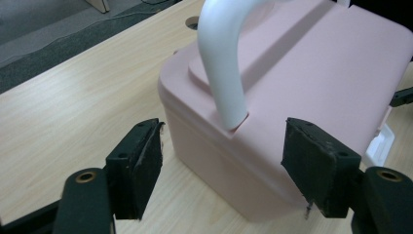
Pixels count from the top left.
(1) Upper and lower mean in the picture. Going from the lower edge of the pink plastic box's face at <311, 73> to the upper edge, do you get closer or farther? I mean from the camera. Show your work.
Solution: Normal (right, down, forward): [0.05, -0.51, -0.86]
Result: farther
